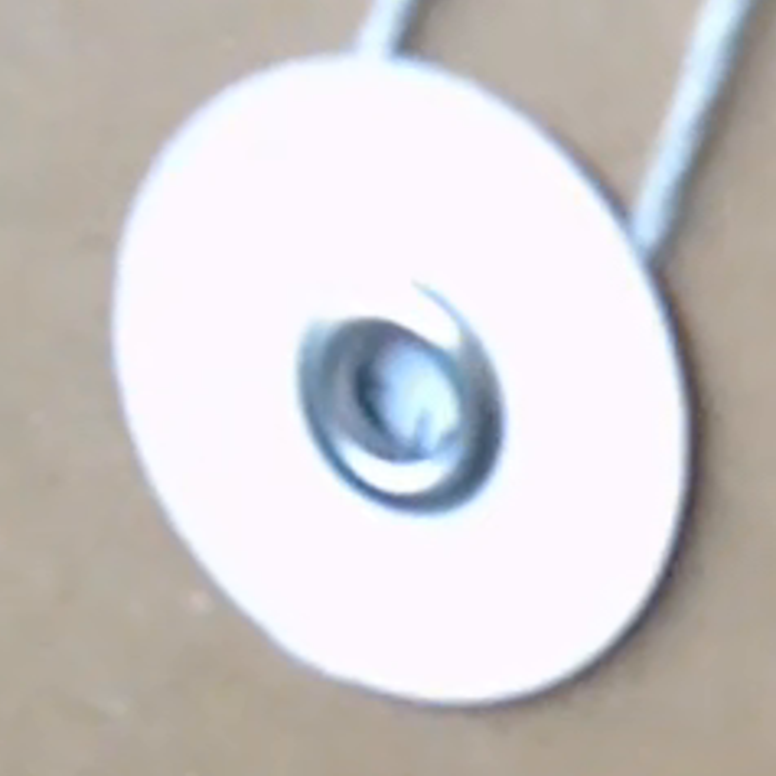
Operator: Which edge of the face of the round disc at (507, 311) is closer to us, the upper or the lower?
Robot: the upper edge
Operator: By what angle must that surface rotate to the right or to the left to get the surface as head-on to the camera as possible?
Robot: turn it to the right by 28 degrees
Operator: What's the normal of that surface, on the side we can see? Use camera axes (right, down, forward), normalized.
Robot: [-0.49, 0.30, -0.82]
